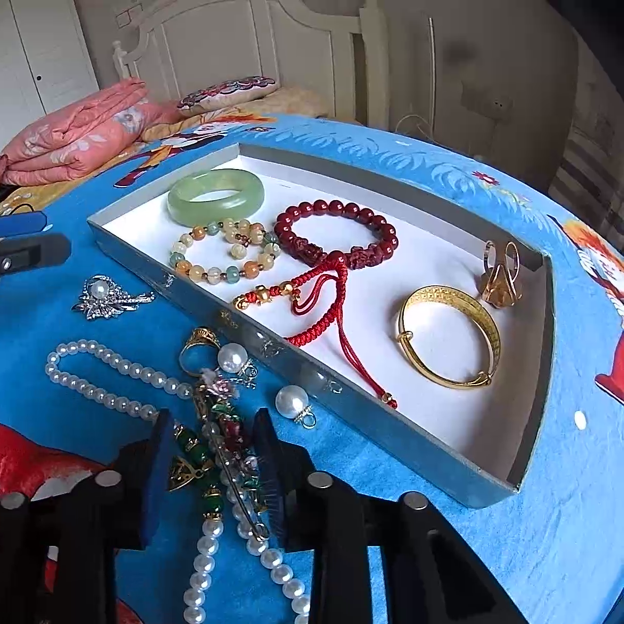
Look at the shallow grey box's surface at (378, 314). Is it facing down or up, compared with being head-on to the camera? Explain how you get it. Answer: Normal (right, down, forward): x=0.05, y=-0.67, z=-0.74
Result: Up.
